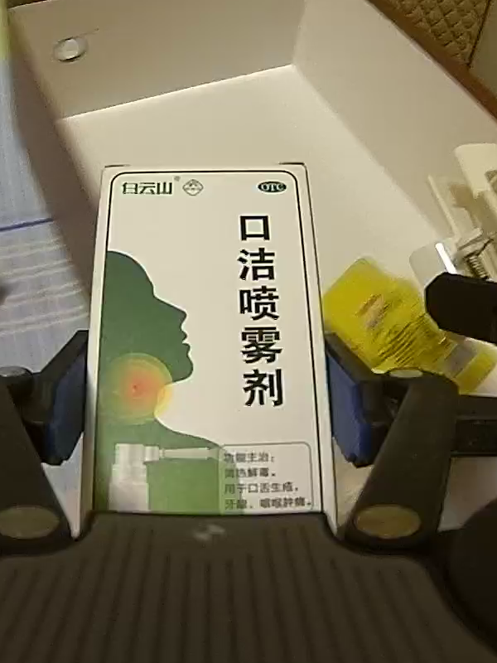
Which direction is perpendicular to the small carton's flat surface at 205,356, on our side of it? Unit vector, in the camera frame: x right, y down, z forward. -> [0.07, -0.34, -0.94]
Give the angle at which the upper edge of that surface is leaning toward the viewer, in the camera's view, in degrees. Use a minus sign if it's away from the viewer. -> -17
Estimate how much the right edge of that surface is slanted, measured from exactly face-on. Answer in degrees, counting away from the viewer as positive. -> 0
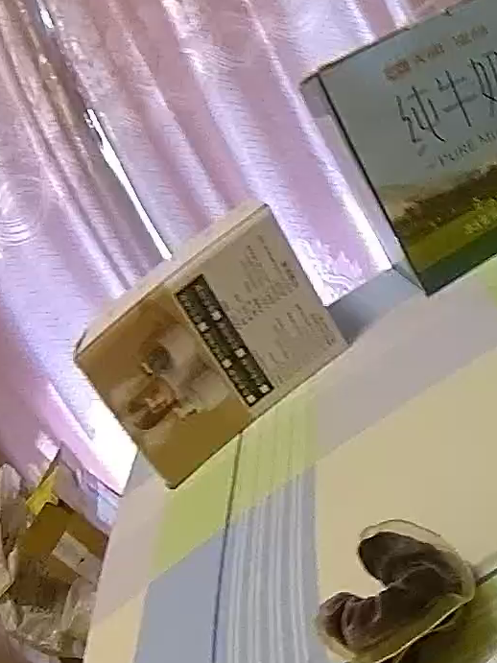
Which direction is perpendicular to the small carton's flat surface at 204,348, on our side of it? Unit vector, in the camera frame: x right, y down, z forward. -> [0.11, 0.19, -0.98]
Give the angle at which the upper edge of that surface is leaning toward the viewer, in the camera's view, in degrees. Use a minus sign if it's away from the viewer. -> 12
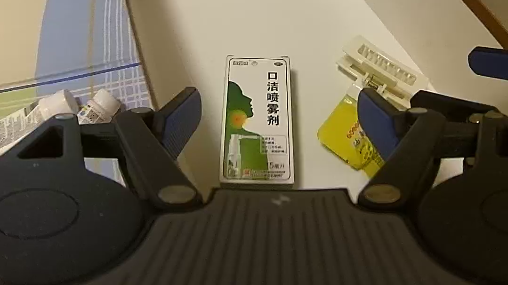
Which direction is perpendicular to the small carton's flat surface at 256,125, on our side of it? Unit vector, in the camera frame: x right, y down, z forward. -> [0.01, -0.33, -0.94]
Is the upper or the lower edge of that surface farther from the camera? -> The upper edge.
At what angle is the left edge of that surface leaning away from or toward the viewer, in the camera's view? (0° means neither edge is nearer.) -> 1° toward the viewer.
